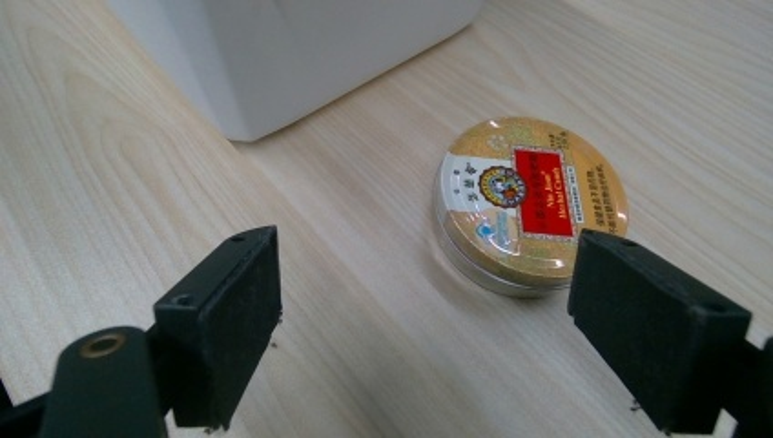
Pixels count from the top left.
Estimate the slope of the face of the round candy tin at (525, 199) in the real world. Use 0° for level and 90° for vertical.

1 degree.

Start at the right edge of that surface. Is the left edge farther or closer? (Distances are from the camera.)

Closer.

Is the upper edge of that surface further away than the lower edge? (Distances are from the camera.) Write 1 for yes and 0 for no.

1

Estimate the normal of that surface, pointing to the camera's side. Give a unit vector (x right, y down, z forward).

(0.07, -0.47, -0.88)

